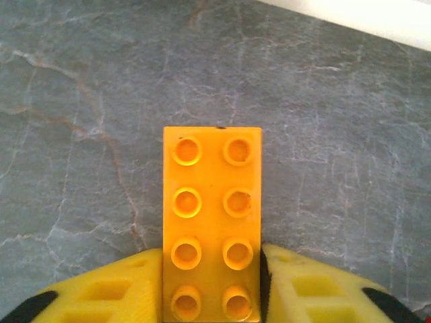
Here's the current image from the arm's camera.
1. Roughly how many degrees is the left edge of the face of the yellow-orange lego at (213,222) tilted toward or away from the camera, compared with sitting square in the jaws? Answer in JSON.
{"direction": "toward", "degrees": 1}
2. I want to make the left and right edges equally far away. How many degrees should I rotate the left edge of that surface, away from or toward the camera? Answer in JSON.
{"turn": "none", "degrees": 0}
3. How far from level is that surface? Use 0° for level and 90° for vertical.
1°
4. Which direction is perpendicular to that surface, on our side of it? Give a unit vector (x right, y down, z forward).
(0.01, 0.01, -1.00)
